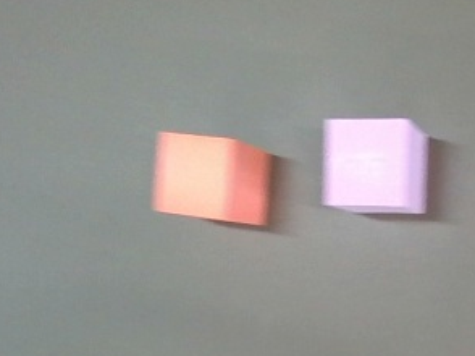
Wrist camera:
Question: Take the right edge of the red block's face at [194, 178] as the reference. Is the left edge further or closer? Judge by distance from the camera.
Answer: Further.

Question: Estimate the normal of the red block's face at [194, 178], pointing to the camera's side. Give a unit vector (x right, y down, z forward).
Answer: (-0.52, -0.12, -0.85)

